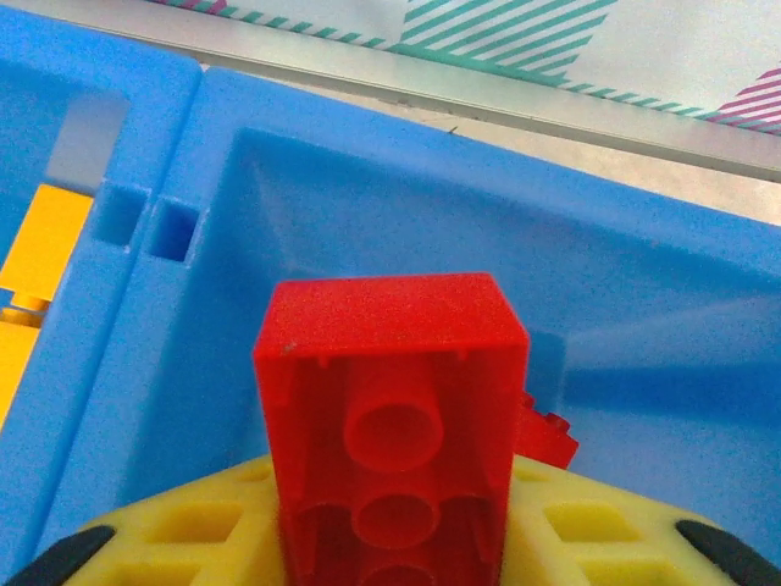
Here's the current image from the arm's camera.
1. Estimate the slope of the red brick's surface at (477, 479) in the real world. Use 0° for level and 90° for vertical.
33 deg
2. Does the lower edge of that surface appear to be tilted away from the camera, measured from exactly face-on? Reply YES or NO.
YES
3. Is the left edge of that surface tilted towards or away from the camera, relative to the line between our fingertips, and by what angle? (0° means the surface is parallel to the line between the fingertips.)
4 deg towards
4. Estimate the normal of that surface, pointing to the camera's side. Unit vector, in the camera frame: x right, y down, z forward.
x=0.07, y=0.39, z=-0.92
